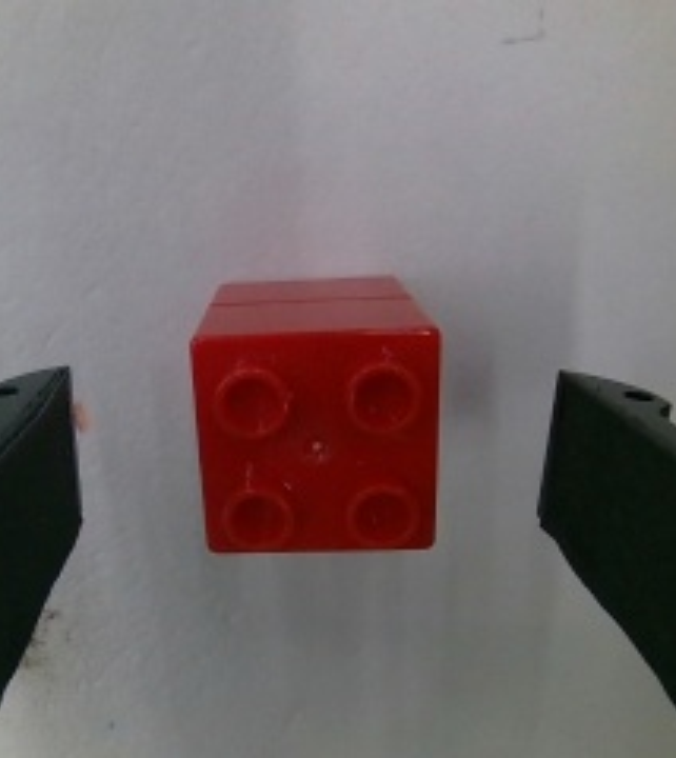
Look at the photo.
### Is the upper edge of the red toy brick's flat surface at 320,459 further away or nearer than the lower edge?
Nearer

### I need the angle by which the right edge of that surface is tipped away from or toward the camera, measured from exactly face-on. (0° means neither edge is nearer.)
4° away from the camera

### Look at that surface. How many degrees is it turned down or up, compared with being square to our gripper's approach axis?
3° up

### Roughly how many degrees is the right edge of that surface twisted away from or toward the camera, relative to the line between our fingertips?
2° toward the camera

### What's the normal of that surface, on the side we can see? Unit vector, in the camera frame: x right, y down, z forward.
(0.09, 0.26, -0.96)

